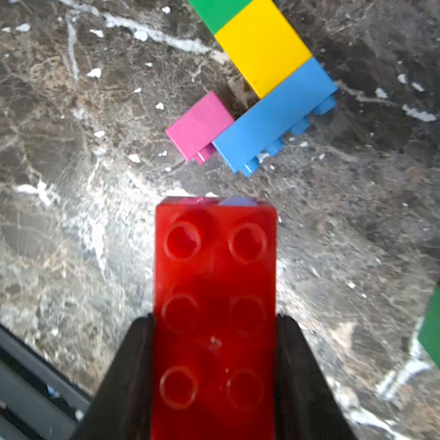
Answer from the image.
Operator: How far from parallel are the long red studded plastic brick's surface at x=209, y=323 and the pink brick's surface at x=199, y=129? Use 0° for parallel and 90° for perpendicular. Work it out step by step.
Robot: Normal (right, down, forward): (0.00, 0.11, -0.99)
Other normal: (-0.11, 0.24, -0.97)
Result: 10 deg
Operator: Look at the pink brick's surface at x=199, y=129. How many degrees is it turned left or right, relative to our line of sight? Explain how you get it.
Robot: Normal (right, down, forward): (-0.11, 0.24, -0.97)
Result: 10 deg left
